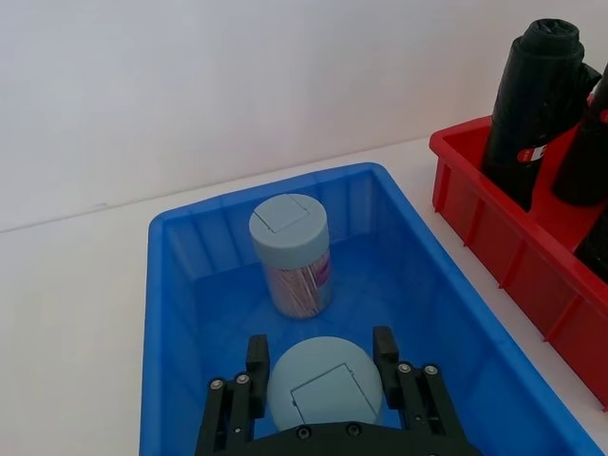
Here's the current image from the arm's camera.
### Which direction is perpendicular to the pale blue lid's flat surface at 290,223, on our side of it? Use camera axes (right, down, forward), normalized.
x=-0.06, y=-0.68, z=-0.73

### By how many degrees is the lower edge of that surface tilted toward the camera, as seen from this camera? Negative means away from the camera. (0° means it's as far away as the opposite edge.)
44

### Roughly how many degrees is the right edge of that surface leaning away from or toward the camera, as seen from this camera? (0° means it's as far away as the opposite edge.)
7 degrees toward the camera

